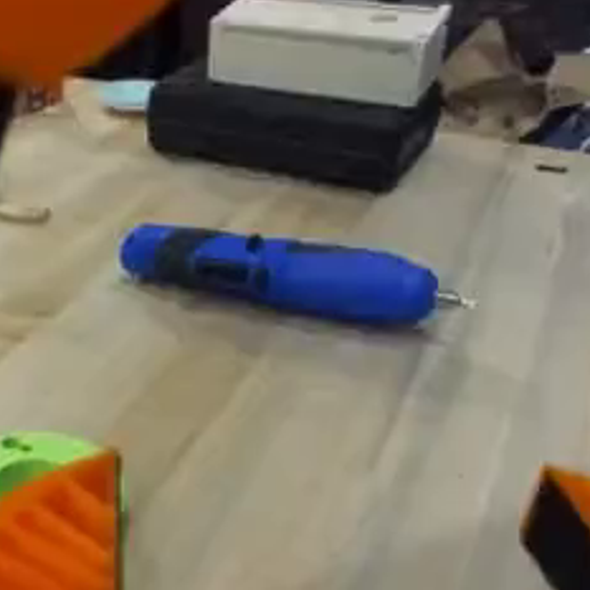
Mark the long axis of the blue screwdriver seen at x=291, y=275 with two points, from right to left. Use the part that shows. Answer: x=471, y=306 and x=121, y=244
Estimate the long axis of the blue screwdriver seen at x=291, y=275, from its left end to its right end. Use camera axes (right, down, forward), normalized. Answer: x=0.96, y=0.19, z=-0.20
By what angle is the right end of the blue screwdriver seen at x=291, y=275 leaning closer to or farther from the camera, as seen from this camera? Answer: closer by 13°
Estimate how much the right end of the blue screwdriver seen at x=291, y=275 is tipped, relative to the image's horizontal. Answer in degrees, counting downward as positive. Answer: 10
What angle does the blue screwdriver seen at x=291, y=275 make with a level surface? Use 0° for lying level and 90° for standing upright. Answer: 1°
